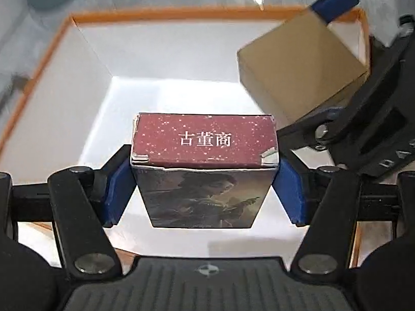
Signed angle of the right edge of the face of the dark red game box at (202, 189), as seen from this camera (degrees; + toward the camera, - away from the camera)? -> 3
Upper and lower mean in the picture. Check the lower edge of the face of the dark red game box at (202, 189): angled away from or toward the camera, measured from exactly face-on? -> Away
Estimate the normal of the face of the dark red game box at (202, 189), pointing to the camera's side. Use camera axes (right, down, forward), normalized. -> x=-0.02, y=0.85, z=-0.53
